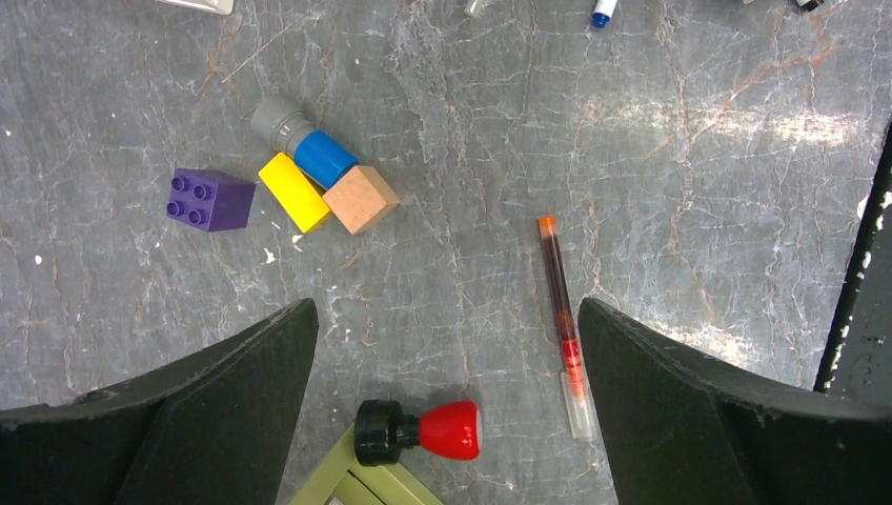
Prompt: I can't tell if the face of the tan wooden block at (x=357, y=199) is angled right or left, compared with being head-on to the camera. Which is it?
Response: Left.

